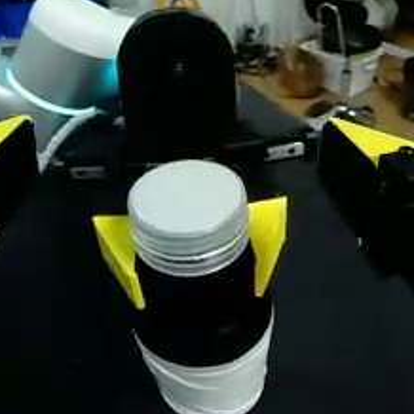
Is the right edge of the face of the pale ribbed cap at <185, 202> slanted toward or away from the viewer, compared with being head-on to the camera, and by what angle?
7° toward
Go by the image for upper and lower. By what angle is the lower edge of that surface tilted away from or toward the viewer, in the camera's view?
41° toward
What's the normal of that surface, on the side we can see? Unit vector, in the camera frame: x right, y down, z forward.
(-0.06, -0.64, -0.76)
